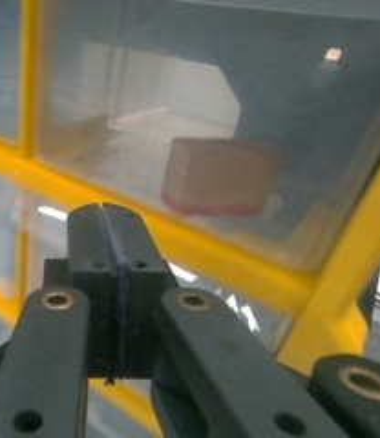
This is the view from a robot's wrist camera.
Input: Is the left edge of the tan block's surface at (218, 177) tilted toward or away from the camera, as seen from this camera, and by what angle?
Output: away by 22°
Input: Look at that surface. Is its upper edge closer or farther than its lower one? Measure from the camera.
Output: closer
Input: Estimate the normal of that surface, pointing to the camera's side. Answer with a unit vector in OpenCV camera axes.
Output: [-0.42, 0.35, -0.84]
